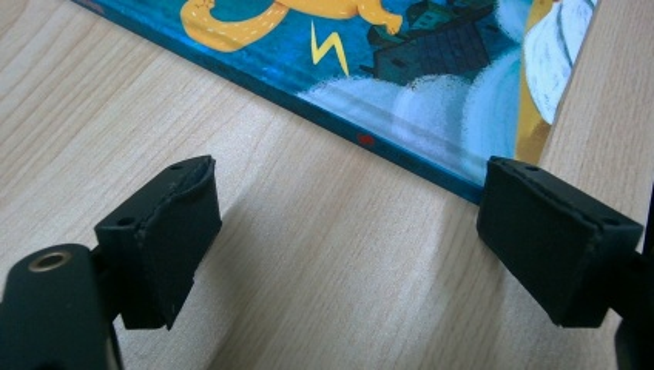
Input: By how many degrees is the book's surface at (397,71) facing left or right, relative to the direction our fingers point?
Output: right by 2 degrees
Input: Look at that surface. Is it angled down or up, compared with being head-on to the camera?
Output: up
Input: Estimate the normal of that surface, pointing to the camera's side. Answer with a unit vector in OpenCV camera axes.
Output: x=0.02, y=-0.40, z=-0.92
